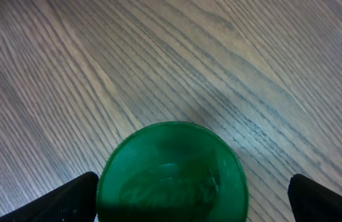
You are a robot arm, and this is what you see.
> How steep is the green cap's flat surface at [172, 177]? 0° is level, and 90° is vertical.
3°.
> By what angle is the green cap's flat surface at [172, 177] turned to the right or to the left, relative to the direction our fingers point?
Right by 2°.
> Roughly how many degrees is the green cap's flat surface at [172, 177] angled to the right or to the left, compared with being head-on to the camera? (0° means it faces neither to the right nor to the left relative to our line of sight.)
Left by 5°.
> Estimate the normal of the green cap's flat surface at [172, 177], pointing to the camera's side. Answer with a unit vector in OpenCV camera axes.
x=-0.10, y=-0.14, z=-0.99
